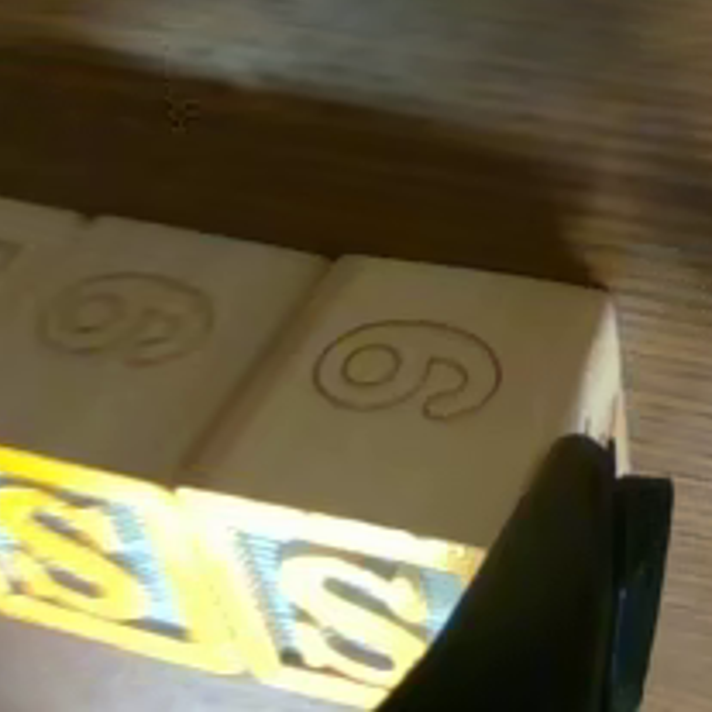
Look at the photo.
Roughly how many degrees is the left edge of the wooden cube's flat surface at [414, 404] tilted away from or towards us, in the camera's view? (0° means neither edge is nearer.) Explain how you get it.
Normal (right, down, forward): x=-0.17, y=-0.66, z=-0.73
Result: 10° away
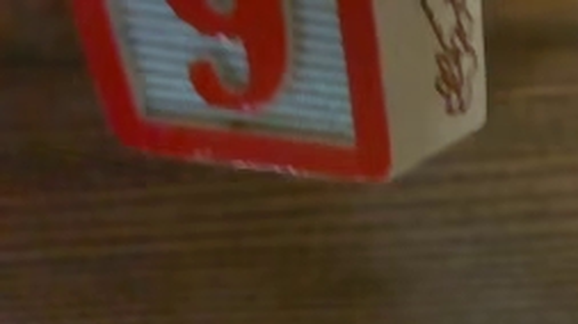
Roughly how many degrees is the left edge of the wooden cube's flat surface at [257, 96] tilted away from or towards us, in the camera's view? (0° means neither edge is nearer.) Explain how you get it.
Normal (right, down, forward): x=-0.51, y=0.21, z=-0.84
Result: 33° away
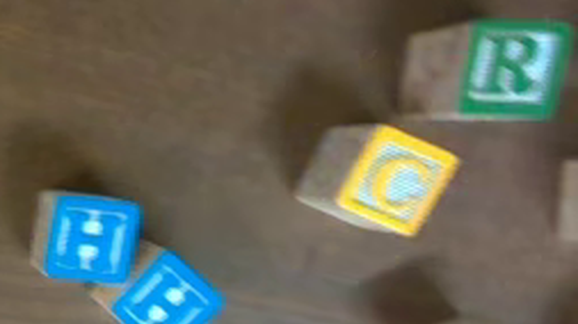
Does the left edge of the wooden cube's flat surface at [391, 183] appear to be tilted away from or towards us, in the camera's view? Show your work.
Normal (right, down, forward): x=0.42, y=0.06, z=-0.91
Result: towards
